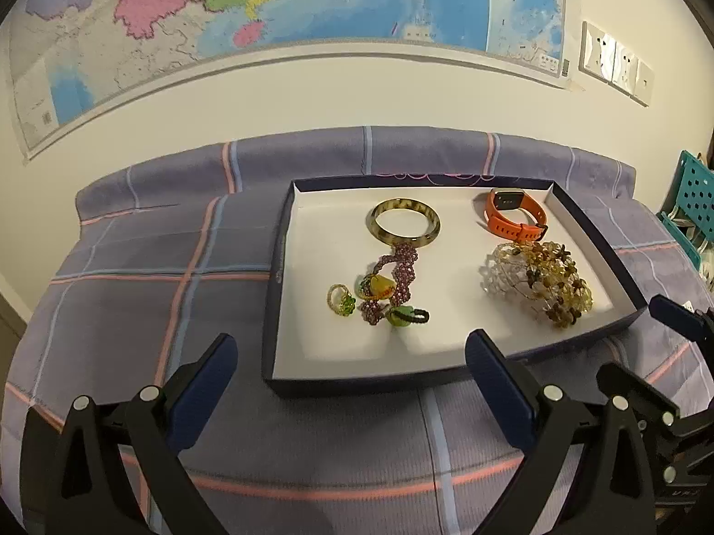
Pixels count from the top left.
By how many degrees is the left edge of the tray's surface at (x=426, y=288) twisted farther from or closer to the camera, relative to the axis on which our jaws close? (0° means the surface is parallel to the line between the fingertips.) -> Farther from the camera by 2 degrees
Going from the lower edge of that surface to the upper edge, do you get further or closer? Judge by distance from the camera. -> Further
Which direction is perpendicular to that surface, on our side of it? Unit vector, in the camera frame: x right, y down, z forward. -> [0.00, -0.66, -0.75]
